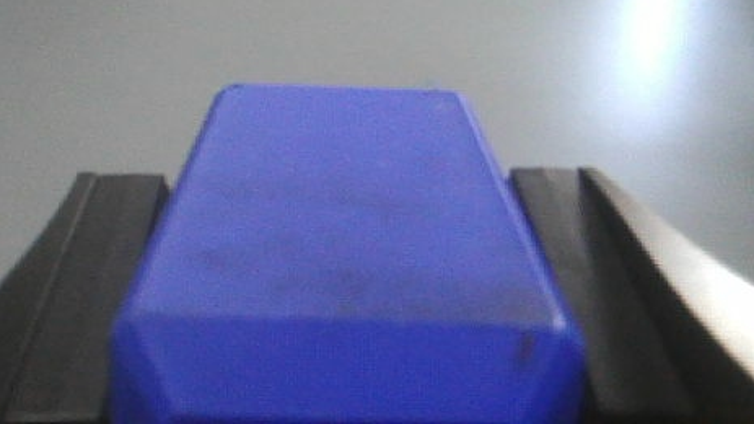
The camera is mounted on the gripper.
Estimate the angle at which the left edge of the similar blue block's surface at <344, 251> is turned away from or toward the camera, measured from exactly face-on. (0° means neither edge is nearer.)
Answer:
Toward the camera by 1°
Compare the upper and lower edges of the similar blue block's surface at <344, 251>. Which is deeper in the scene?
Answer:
The upper edge
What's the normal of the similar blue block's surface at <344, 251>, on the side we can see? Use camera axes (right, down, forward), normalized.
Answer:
[0.03, -0.83, -0.56]
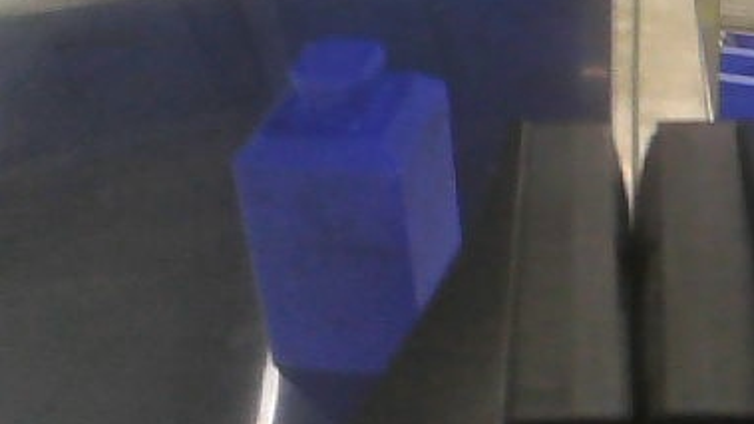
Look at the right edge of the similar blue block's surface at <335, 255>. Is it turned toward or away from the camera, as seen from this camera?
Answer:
Toward the camera
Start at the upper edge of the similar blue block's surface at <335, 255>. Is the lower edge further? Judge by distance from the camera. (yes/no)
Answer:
Yes
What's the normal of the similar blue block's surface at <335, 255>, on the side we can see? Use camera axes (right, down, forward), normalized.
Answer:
[-0.26, 0.59, -0.76]
